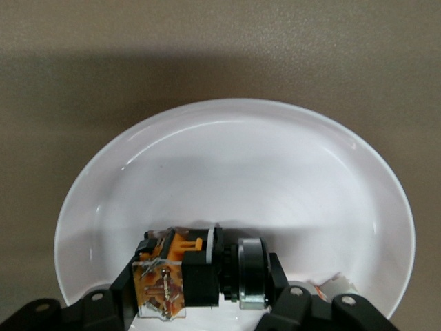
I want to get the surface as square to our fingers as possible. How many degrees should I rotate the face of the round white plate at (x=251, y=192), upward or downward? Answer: Turn it 15 degrees up
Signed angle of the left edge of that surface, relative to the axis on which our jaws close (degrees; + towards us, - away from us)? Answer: -1
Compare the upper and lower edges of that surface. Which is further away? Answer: Lower
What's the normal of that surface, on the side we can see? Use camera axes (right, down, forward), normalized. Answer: (-0.01, 0.37, -0.93)
